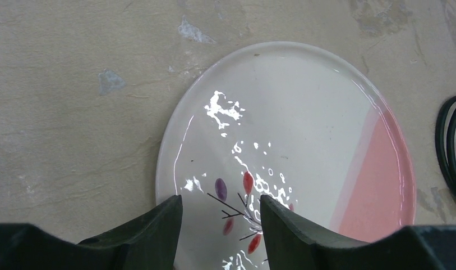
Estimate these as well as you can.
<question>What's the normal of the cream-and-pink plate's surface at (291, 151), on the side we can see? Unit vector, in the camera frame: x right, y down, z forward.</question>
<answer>[0.32, -0.13, -0.94]</answer>
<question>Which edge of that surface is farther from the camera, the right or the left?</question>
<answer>The right edge.</answer>
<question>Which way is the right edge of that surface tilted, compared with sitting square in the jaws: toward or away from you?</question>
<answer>Away from me.</answer>
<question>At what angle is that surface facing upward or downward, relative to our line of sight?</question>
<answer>5 degrees upward.</answer>
